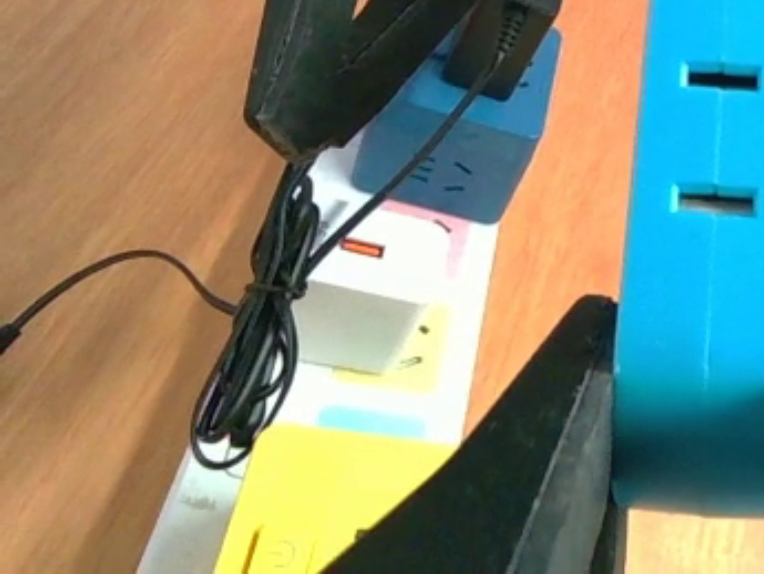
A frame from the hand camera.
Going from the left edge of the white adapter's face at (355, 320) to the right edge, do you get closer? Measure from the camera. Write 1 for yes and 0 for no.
1

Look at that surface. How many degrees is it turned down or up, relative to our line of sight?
62° down

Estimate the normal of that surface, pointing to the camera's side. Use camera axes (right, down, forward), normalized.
[-0.18, 0.85, -0.49]

